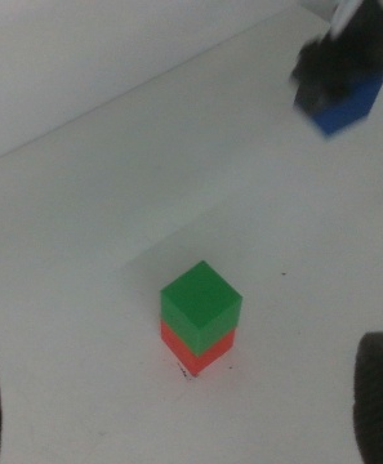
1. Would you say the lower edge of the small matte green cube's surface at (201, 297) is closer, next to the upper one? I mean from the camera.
yes
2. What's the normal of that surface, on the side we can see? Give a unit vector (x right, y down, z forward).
[0.01, -0.57, -0.82]
